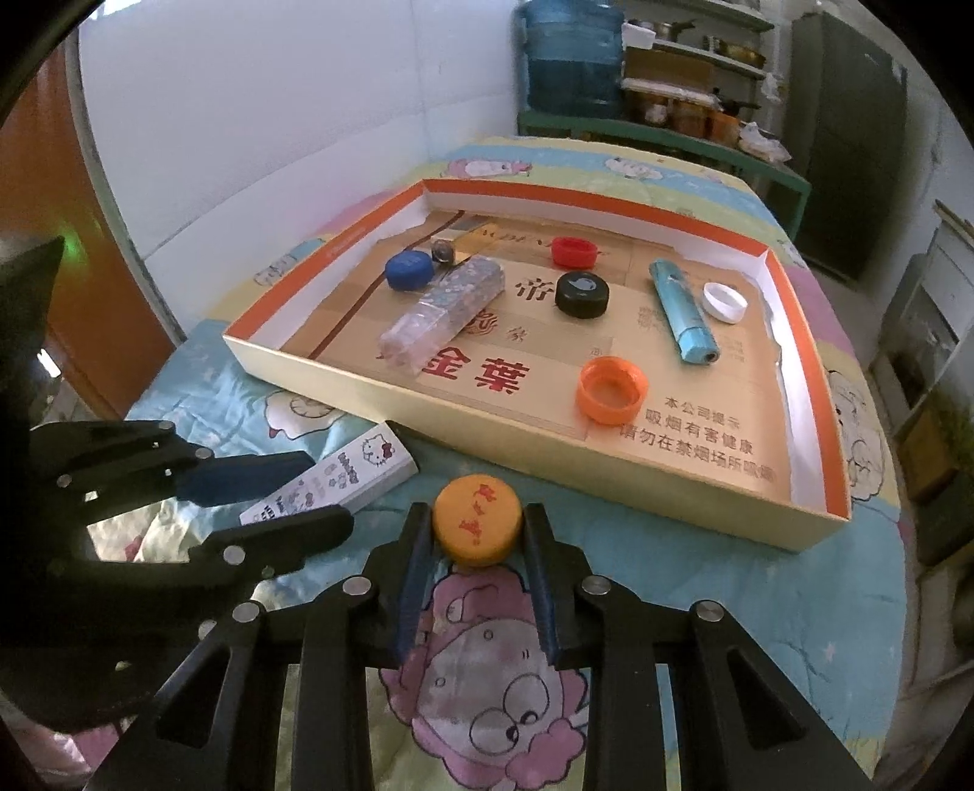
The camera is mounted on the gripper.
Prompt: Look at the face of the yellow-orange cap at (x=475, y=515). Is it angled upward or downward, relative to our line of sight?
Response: up

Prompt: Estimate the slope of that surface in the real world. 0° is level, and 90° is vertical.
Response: 3 deg

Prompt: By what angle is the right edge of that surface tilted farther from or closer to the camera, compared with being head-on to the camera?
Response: 5 deg closer

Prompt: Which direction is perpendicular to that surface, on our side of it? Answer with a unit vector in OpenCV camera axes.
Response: [-0.05, -0.61, -0.79]

